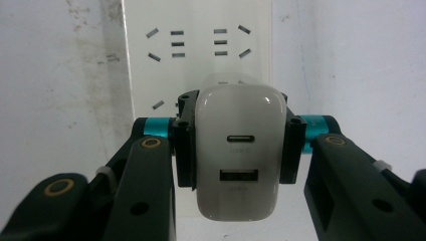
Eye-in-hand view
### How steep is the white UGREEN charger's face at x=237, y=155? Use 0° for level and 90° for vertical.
7°

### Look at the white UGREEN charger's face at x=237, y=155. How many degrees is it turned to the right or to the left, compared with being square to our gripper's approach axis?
left by 2°

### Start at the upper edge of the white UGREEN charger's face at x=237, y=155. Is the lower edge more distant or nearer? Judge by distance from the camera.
more distant

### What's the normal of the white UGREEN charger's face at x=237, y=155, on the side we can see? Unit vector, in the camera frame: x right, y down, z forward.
(-0.03, 0.25, -0.97)

